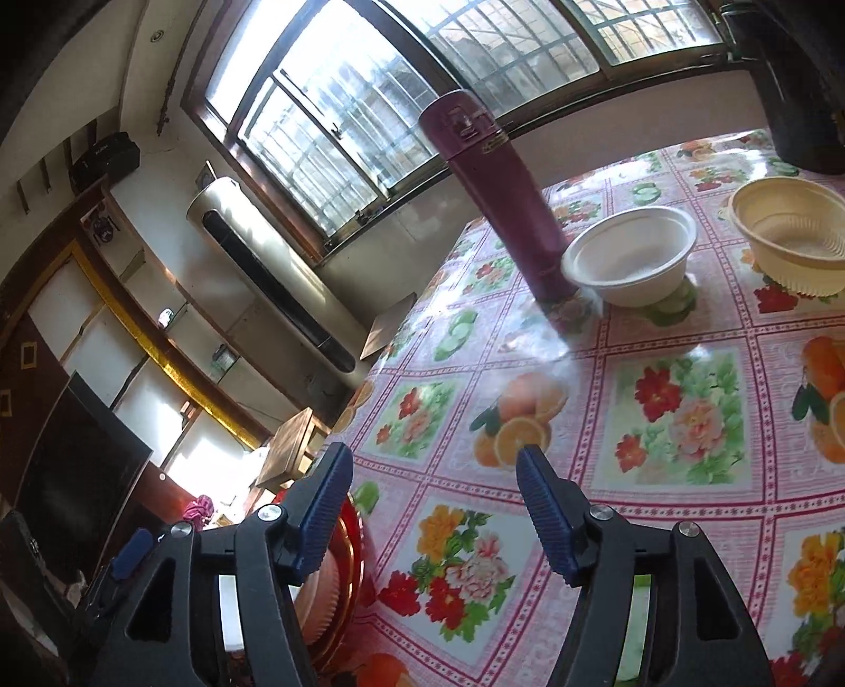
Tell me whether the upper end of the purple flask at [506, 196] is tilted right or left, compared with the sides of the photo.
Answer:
Left.
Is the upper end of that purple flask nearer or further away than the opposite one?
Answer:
Nearer.
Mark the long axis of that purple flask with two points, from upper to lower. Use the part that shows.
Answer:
[441, 95] and [560, 304]
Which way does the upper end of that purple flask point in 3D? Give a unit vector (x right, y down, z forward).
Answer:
x=-0.56, y=-0.69, z=-0.47
